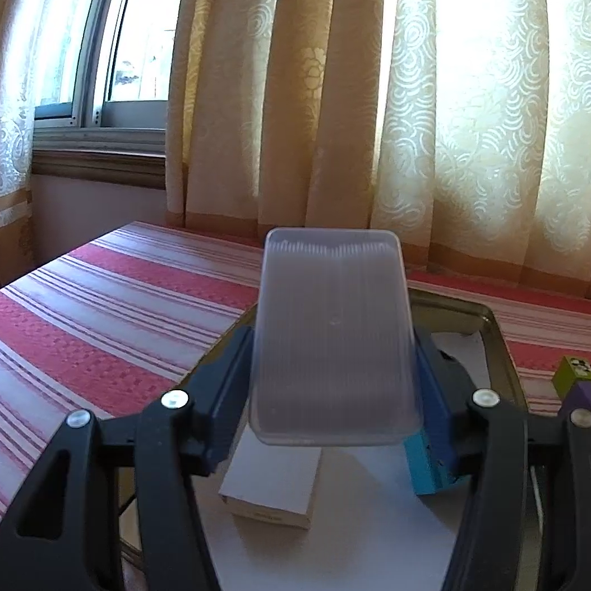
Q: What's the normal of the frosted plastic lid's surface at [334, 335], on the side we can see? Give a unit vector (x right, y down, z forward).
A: x=-0.03, y=-0.46, z=-0.89
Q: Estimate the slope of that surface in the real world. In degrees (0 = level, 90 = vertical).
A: 36°.
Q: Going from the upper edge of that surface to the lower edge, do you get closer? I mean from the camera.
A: Yes.
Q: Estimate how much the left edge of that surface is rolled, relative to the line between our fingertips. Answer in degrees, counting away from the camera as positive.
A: -2
